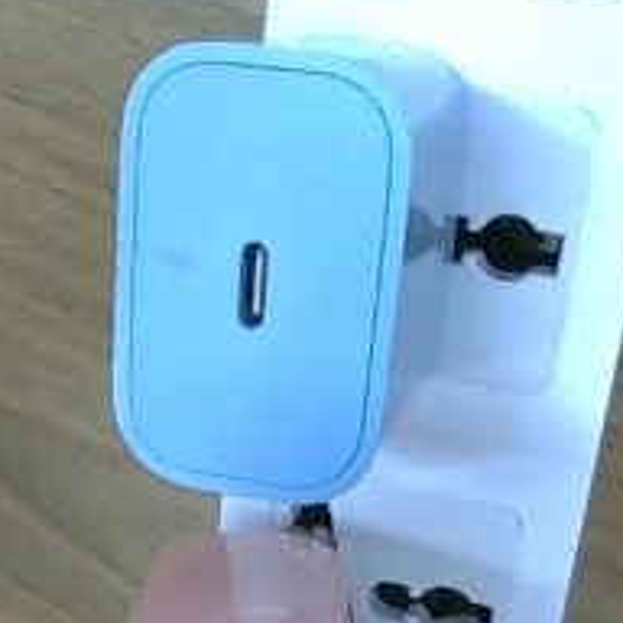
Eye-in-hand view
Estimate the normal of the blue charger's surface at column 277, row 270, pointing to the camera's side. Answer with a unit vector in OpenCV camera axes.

[-0.25, 0.19, -0.95]

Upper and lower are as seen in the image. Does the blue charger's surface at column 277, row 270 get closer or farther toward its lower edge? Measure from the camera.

farther

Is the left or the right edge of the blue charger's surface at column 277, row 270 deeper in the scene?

left

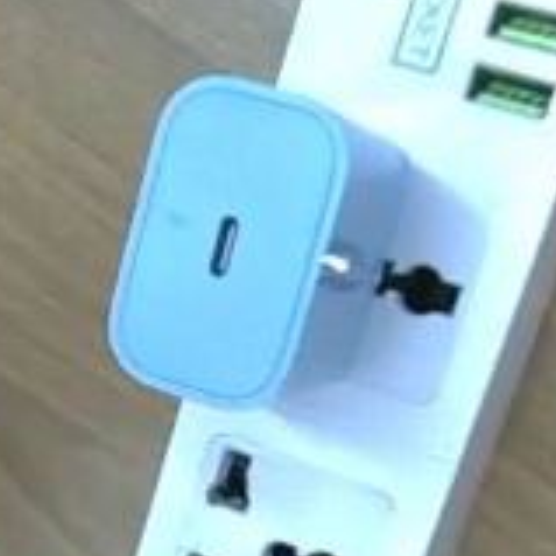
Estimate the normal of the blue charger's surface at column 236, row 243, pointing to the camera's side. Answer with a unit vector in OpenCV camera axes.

[-0.29, 0.00, -0.96]

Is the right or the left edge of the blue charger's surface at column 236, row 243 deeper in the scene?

left

